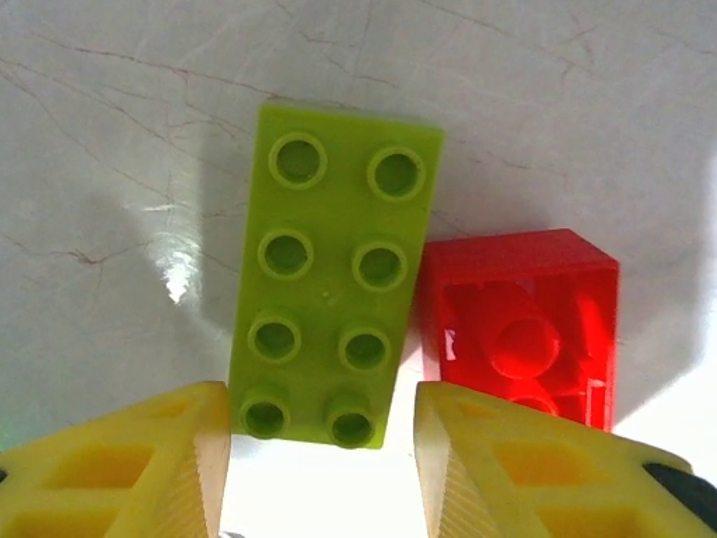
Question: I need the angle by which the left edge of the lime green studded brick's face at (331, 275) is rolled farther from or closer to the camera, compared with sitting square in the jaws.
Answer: 1° farther

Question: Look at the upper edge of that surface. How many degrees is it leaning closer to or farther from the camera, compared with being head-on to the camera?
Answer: 22° closer

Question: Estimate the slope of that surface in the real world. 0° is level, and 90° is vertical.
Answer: 1°

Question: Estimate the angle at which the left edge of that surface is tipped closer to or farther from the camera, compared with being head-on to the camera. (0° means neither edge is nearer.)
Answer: 1° closer

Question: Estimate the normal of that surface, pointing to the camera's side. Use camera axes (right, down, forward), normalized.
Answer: (0.06, 0.37, -0.93)

